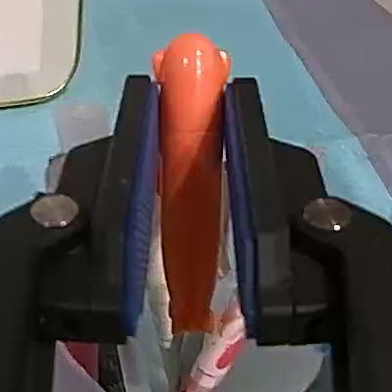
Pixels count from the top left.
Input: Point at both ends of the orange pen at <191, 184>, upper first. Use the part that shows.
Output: <192, 33> and <191, 332>
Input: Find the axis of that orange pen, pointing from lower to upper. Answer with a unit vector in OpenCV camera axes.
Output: [0.01, -0.97, -0.23]
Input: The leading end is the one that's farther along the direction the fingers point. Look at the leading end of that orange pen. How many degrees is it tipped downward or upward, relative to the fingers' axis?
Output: 64° up
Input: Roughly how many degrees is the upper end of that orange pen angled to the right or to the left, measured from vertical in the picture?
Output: 0°
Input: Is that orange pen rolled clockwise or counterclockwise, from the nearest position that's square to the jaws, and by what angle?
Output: 0°
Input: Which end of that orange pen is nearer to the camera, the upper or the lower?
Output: Upper
